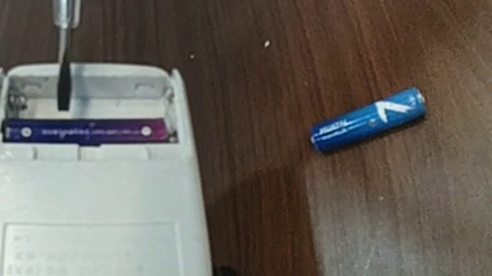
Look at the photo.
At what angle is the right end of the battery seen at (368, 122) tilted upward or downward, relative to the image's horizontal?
21° up
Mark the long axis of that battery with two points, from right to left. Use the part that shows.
(424, 100) and (312, 142)
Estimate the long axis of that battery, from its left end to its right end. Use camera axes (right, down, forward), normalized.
x=0.89, y=-0.29, z=-0.37
